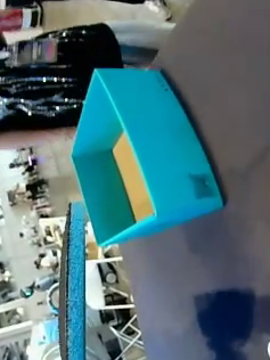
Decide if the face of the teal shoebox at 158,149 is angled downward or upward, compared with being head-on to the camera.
up
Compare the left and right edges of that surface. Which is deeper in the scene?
right
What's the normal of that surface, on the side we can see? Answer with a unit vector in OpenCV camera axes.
(0.37, -0.39, -0.84)
